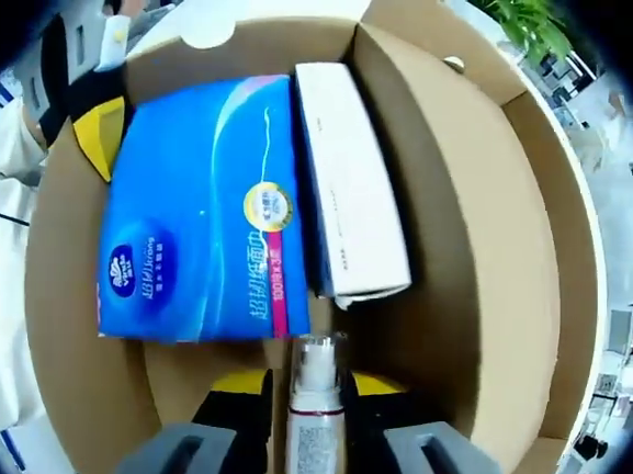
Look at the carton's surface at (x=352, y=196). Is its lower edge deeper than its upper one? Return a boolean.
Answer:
False
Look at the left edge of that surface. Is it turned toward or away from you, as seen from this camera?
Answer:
Toward me.
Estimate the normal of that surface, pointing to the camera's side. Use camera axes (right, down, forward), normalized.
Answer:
x=0.08, y=-0.27, z=-0.96
